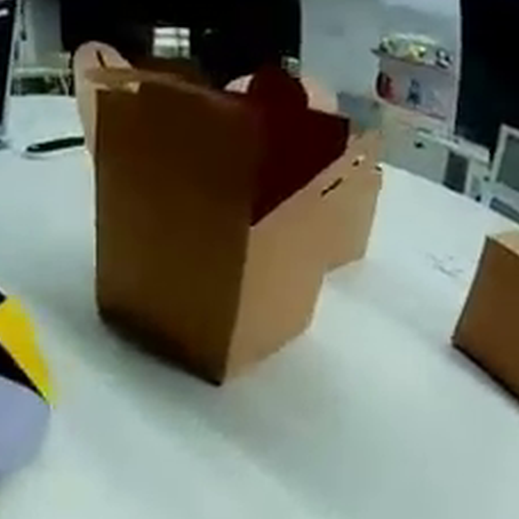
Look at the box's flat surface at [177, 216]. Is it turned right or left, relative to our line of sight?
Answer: Left.
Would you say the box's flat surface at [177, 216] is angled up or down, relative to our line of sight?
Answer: Down.
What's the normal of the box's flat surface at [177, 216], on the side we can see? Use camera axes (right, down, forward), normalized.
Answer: x=-0.52, y=0.24, z=-0.82
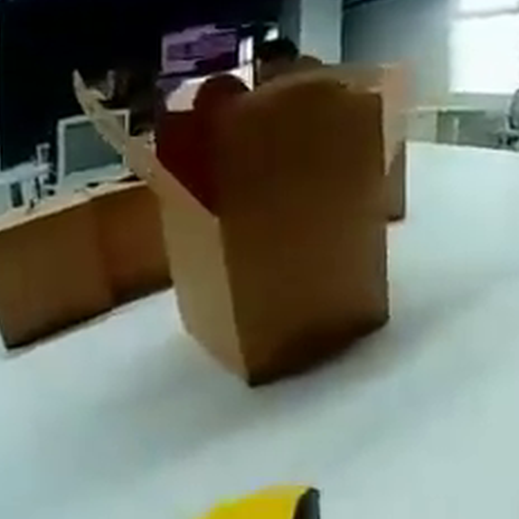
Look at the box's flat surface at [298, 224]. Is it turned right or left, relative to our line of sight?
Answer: Right.
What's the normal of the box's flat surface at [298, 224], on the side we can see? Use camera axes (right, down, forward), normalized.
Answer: x=0.47, y=0.22, z=-0.86
